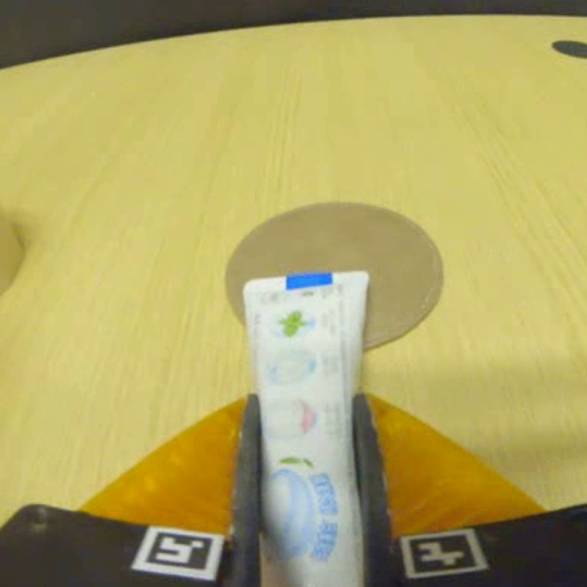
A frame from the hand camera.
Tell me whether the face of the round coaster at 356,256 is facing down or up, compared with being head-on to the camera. Up
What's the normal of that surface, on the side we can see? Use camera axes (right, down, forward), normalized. [-0.12, -0.62, -0.77]
